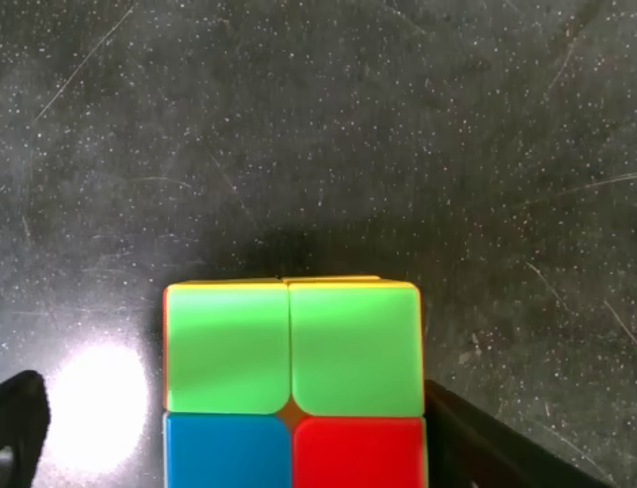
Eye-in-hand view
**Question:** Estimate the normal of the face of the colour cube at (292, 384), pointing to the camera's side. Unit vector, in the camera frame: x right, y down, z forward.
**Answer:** x=0.10, y=-0.05, z=-0.99

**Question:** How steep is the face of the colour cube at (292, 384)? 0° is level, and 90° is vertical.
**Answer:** 0°.

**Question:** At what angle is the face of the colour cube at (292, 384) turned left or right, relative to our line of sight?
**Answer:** 2° right.

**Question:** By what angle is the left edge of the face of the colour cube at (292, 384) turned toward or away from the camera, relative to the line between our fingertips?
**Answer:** 6° away from the camera.

